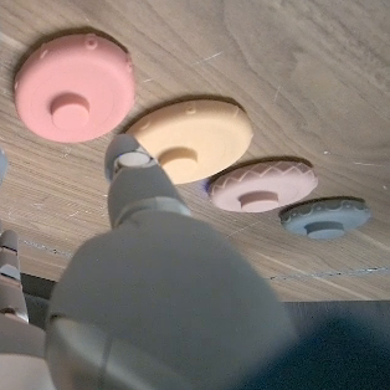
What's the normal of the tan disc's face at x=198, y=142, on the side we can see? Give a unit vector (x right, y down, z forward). (0.09, 0.89, -0.45)
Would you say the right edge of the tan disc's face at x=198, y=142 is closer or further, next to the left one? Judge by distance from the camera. Further.
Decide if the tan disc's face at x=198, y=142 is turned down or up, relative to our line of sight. Down.
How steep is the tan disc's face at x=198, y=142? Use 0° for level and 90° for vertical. 1°.
